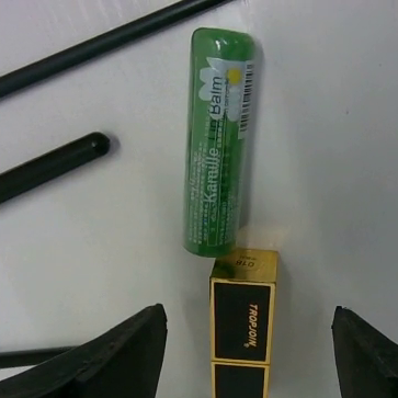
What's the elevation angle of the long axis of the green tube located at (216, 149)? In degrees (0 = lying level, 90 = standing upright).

2 degrees.

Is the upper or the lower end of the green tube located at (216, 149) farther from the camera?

Lower.

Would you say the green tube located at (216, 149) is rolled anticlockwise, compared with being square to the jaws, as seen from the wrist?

No.

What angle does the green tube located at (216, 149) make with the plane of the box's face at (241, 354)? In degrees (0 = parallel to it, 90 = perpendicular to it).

2 degrees.

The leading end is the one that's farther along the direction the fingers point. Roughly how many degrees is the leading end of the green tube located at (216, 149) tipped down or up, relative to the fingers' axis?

68 degrees up.

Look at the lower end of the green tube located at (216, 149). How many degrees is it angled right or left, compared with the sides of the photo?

5 degrees left.

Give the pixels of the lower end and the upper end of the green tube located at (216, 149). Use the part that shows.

(207, 256) and (225, 30)

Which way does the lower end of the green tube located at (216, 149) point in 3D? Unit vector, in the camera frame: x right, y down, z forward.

x=-0.07, y=0.94, z=0.34

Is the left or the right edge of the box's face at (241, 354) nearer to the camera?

Right.

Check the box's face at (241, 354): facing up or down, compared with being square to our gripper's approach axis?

Up.

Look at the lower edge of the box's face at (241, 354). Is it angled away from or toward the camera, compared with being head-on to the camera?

Away.

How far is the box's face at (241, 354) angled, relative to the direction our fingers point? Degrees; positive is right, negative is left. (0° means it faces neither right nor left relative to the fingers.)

-5

